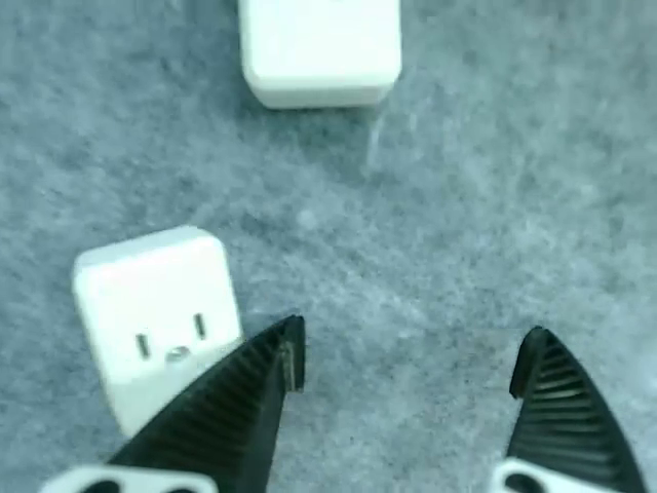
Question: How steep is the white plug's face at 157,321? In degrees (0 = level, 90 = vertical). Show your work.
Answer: Normal (right, down, forward): (0.11, 0.21, -0.97)
Up: (-0.03, 0.22, -0.97)
Result: 8°

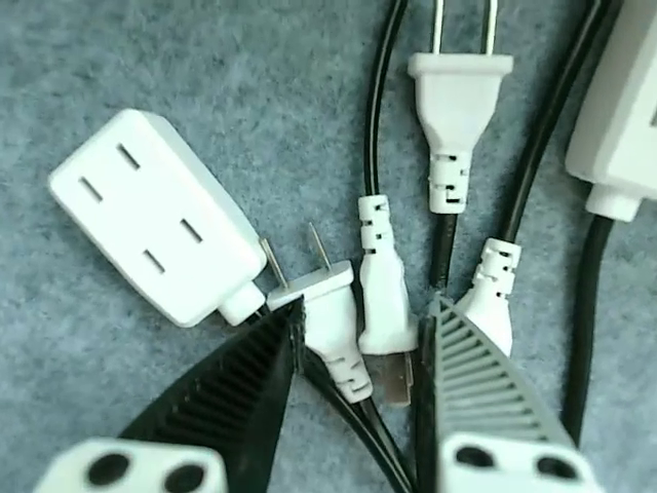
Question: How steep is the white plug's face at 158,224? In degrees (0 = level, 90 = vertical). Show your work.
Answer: Normal (right, down, forward): (-0.02, 0.20, -0.98)
Up: (-0.02, 0.19, -0.98)
Result: 0°

